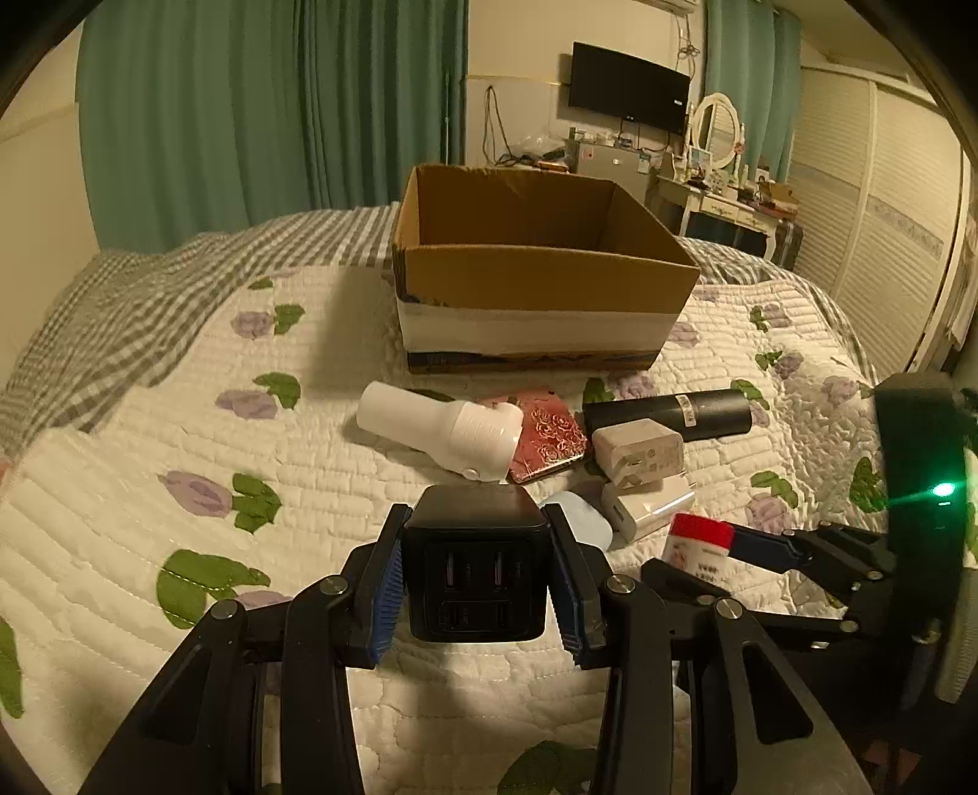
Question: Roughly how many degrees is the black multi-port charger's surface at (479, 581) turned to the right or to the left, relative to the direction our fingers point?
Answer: Left by 1 degree.

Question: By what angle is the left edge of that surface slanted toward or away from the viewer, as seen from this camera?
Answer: Toward by 1 degree.

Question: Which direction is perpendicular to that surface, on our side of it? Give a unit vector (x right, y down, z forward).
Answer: x=0.04, y=-0.07, z=-1.00

